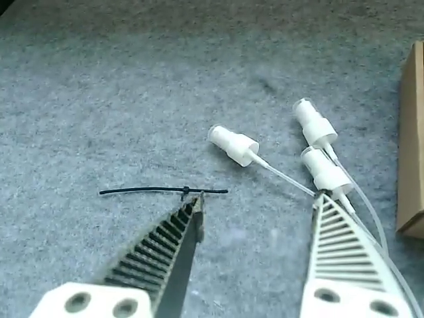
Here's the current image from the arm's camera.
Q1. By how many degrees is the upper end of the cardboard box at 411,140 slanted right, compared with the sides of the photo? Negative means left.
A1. 1

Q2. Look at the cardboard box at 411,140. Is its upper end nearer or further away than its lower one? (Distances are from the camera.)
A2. further away

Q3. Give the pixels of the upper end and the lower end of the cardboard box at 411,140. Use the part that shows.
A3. 411,42 and 409,236

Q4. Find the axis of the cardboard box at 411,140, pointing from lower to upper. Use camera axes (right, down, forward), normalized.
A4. [0.30, -0.85, 0.44]

